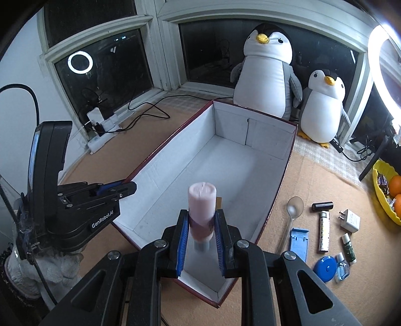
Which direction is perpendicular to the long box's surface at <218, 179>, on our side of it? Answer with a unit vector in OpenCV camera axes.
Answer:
x=-0.09, y=-0.65, z=-0.76
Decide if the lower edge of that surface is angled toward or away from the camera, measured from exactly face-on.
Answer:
toward
